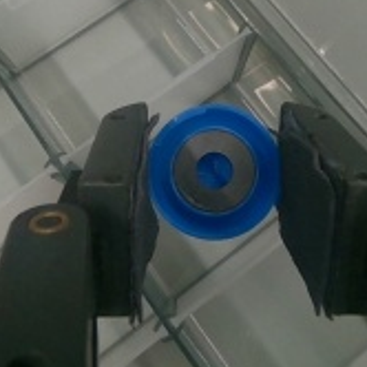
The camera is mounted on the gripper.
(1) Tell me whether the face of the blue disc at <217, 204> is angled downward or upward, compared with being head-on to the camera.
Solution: down
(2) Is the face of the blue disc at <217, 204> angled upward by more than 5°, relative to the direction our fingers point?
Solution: yes
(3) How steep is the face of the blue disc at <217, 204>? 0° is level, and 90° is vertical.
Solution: 15°
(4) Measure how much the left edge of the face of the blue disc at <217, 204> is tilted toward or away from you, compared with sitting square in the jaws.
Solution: toward by 6°
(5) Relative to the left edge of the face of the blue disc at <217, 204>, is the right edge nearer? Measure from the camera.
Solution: no
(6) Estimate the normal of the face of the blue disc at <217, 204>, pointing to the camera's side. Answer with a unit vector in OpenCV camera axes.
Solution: x=0.14, y=0.10, z=-0.98
